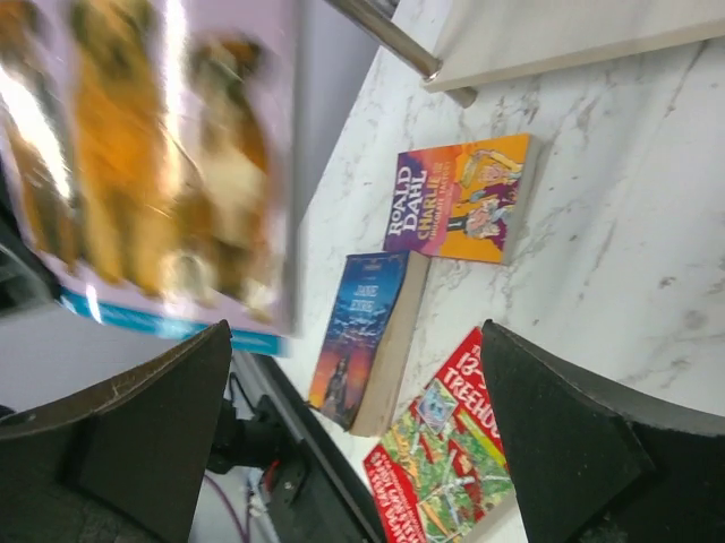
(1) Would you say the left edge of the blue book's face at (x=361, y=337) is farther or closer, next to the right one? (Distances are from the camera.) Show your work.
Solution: Normal (right, down, forward): (-0.82, -0.32, -0.47)
Result: farther
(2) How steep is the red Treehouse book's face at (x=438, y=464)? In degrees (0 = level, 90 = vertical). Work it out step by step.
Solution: Normal (right, down, forward): (-0.80, -0.34, -0.50)
Up: (-0.78, -0.32, -0.54)
Result: 2 degrees
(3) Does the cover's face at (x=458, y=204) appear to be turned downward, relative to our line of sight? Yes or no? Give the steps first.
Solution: Normal (right, down, forward): (-0.81, -0.19, -0.55)
Result: no
